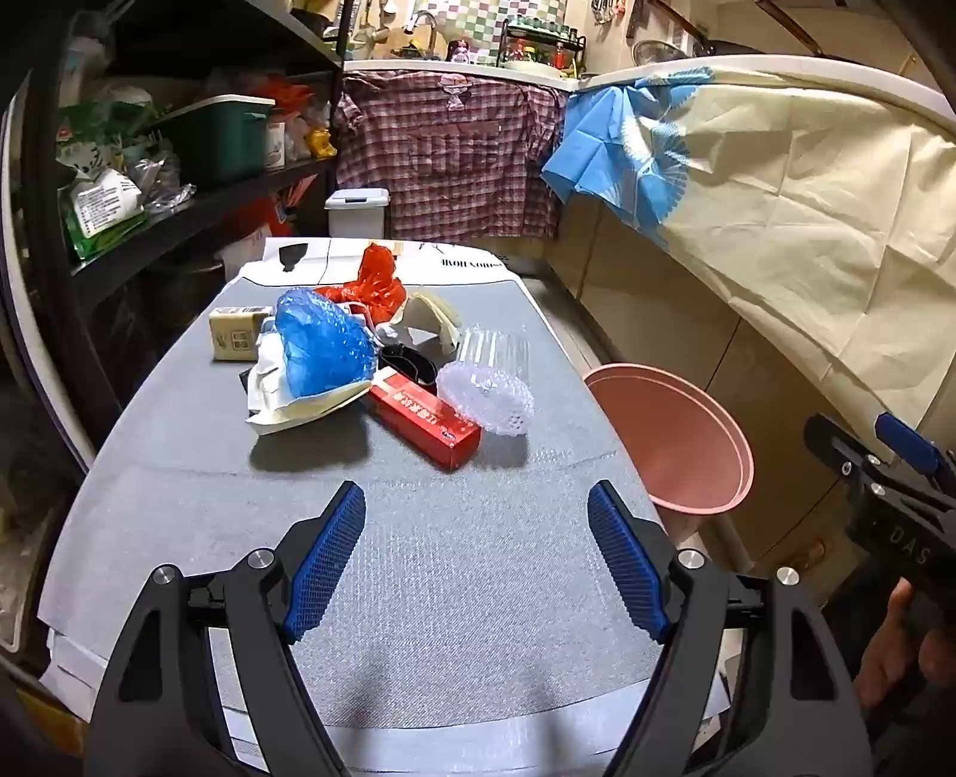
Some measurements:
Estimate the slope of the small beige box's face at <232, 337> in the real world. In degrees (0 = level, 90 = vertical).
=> 82°
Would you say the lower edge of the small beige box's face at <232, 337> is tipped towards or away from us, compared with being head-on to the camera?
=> Away
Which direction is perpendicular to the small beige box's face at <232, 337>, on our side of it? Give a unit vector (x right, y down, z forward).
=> (0.13, 0.52, -0.84)
